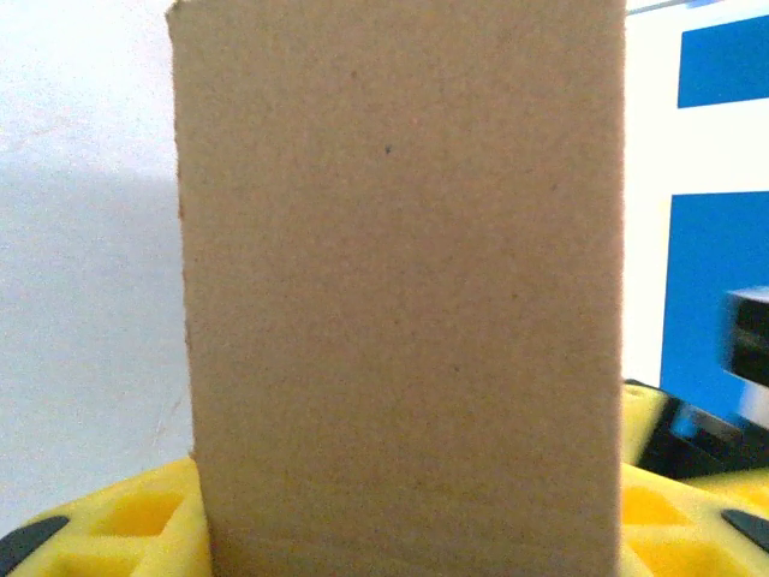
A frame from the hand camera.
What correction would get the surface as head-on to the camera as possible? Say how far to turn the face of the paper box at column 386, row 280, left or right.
Turn it right by 14°.

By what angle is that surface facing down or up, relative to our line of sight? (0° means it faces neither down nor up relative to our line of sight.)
Down by 8°.

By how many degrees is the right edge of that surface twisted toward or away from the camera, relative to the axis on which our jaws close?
Toward by 14°.

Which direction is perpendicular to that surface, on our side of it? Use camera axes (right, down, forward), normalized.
[-0.25, 0.15, -0.96]

